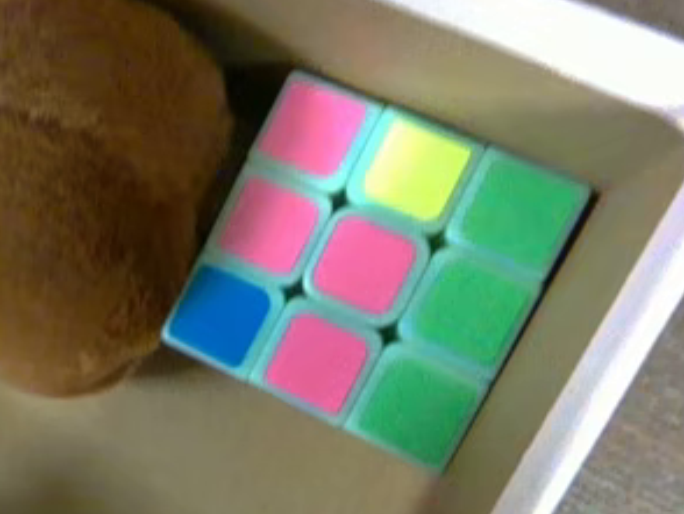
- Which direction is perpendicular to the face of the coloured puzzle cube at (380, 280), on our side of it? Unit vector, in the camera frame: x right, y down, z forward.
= (0.06, -0.15, -0.99)
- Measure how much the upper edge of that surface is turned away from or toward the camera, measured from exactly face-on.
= Away by 7°.
